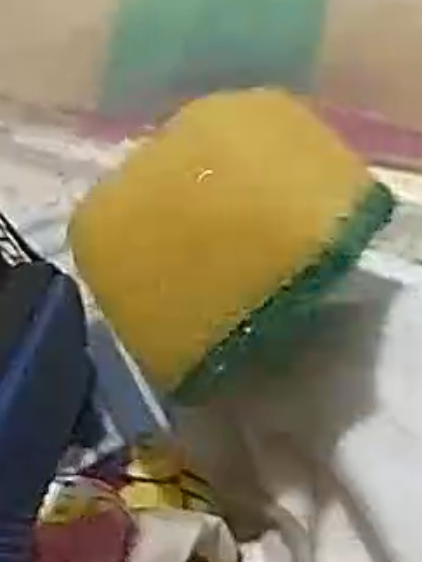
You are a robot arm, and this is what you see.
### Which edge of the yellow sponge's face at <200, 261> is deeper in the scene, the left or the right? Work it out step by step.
Normal (right, down, forward): x=-0.40, y=-0.27, z=-0.87
Result: the left edge

